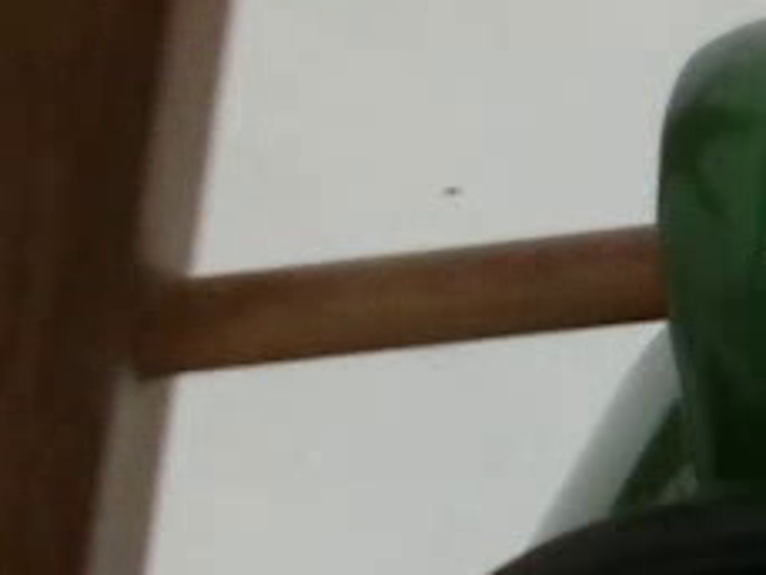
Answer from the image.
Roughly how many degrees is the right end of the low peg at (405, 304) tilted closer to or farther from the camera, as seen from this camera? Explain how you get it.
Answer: Ends: right (662, 273); left (129, 336)
Axis, left to right (right, down, forward): (0.92, -0.13, -0.38)
Result: 22 degrees closer
